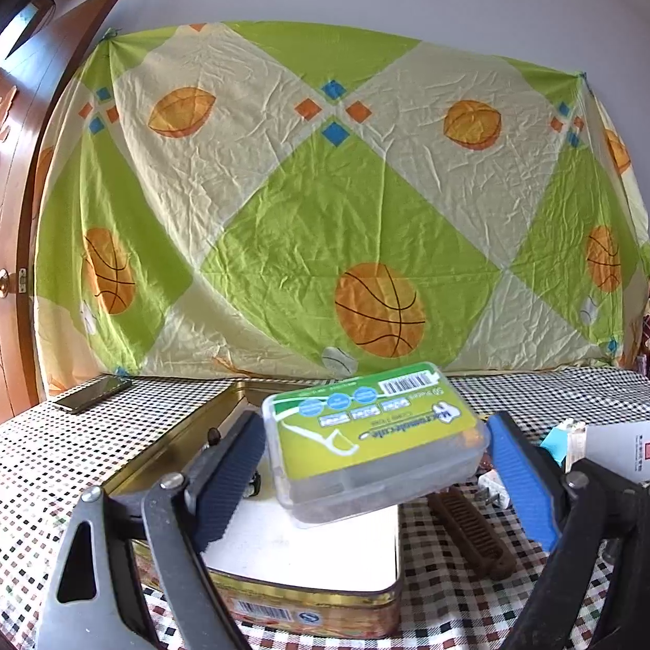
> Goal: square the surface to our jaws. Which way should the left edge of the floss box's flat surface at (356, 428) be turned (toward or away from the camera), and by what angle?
Turn it 2 degrees toward the camera
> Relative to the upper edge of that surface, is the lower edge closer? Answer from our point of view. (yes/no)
Yes
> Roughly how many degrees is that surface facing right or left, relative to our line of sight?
4 degrees left
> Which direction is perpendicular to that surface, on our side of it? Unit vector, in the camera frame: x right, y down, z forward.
(-0.12, -0.78, -0.61)
